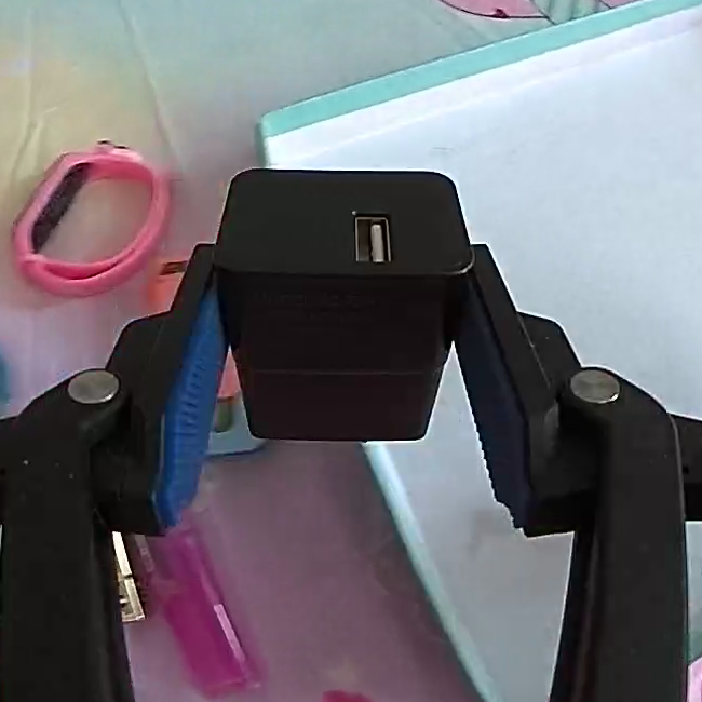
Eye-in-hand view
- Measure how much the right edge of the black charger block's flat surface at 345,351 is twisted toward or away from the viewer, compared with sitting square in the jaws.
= toward by 1 deg
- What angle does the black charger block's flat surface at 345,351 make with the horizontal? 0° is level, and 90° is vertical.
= 62 deg
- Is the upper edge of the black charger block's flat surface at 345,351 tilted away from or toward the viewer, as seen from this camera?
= toward
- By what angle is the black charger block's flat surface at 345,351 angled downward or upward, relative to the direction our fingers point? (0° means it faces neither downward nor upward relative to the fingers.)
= down by 8 deg
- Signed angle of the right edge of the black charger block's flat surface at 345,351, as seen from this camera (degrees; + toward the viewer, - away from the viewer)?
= 0
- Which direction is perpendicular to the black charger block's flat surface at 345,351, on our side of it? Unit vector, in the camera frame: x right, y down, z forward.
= x=0.00, y=0.71, z=-0.70
